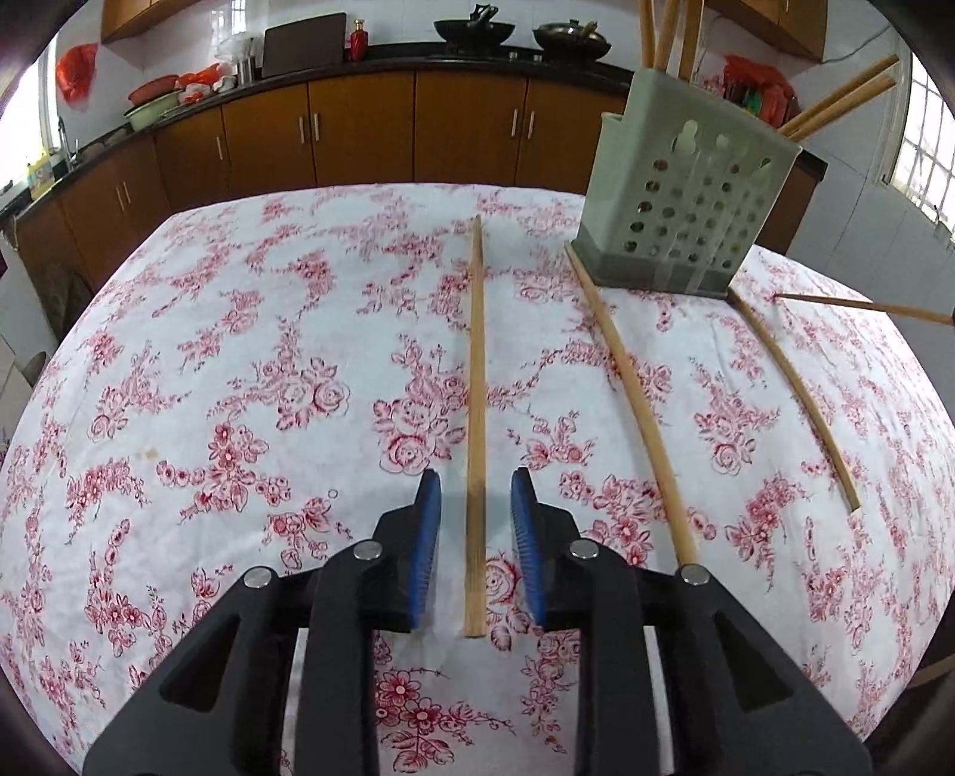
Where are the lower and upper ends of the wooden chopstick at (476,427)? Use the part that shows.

(476,637) and (477,215)

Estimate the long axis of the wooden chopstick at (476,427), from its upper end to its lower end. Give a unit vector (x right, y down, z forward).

[0.00, 0.78, -0.62]

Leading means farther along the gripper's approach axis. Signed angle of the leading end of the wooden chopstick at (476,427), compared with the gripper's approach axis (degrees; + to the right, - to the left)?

0

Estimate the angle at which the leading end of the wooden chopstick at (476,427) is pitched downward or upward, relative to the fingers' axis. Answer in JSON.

{"direction": "up", "degrees": 36}

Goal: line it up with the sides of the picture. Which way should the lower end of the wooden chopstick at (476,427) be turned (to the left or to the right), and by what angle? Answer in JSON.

{"turn": "none", "degrees": 0}

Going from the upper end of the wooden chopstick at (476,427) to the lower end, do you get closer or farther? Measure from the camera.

closer

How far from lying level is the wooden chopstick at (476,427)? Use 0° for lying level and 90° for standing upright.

0°

